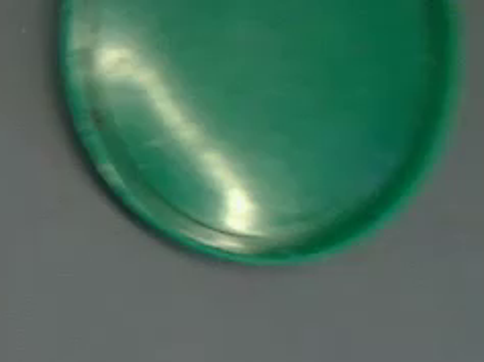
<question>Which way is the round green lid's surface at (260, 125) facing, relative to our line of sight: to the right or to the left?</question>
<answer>To the right.</answer>
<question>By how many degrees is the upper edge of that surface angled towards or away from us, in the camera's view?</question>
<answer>Away from us by 11°.</answer>
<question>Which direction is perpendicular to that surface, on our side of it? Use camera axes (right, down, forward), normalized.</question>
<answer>x=0.41, y=-0.14, z=-0.90</answer>
